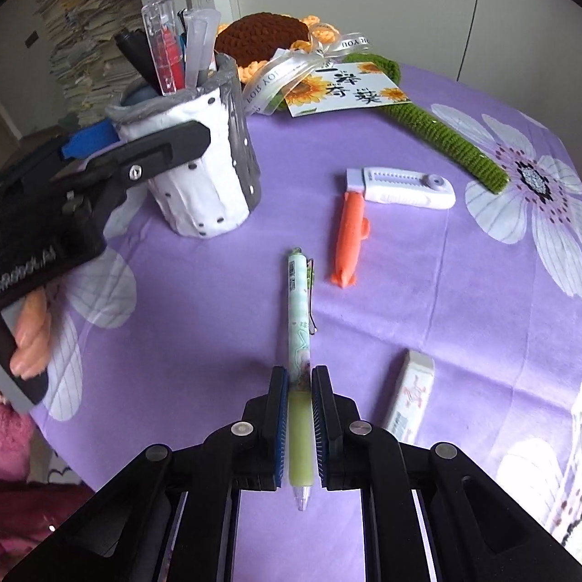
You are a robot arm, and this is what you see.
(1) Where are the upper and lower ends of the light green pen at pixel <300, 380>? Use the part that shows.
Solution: <296, 248> and <303, 510>
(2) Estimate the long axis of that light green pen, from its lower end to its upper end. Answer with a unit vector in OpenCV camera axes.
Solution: x=-0.01, y=-0.87, z=0.49
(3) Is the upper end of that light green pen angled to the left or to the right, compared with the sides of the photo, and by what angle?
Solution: 1° left
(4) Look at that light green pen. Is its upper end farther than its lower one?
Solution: yes
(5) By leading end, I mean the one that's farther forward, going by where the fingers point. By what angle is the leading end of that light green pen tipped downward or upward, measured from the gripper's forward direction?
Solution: 48° up
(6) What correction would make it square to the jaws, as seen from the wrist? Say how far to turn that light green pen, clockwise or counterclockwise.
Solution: turn it 2° CW
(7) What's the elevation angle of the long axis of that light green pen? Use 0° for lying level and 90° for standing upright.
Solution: 5°
